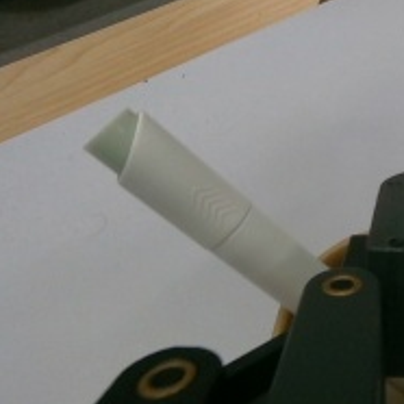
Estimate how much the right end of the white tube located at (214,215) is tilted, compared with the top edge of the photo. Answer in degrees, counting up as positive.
-39
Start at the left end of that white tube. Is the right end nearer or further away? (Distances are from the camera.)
Further away.
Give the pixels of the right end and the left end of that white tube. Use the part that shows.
(308,292) and (107,127)
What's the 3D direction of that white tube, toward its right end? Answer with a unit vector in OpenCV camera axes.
(0.71, 0.65, 0.26)
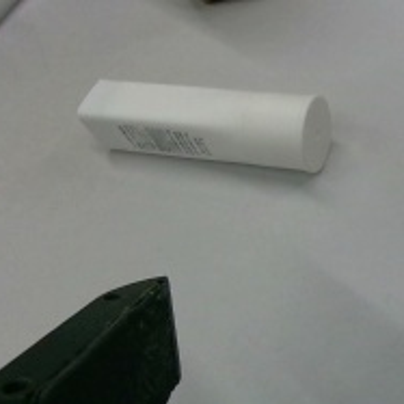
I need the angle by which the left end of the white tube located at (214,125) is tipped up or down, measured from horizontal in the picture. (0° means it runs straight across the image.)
Up by 6 deg.
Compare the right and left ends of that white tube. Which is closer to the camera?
The right end.
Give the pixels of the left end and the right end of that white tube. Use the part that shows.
(79,112) and (332,136)
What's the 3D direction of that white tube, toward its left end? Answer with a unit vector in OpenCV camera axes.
(-0.81, -0.11, 0.58)
